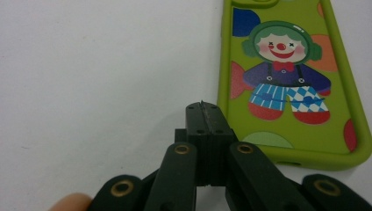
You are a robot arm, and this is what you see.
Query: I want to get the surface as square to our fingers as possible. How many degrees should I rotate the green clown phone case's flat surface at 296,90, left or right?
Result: turn it right by 4 degrees
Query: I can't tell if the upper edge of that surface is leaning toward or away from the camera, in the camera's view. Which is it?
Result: away
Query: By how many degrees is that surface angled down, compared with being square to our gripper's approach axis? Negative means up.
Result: -43
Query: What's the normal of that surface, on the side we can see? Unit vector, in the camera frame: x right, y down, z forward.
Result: [-0.05, -0.43, -0.90]
